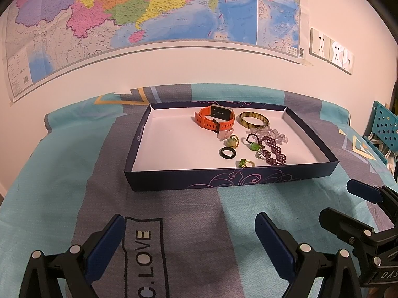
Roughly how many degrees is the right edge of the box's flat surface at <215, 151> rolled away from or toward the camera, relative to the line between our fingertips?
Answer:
2° toward the camera
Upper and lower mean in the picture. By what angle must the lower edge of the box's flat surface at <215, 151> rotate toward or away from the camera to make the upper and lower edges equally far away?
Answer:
turn it 51° away from the camera
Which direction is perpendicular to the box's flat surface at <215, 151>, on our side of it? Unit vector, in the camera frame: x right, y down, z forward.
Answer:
x=0.03, y=-0.78, z=-0.63
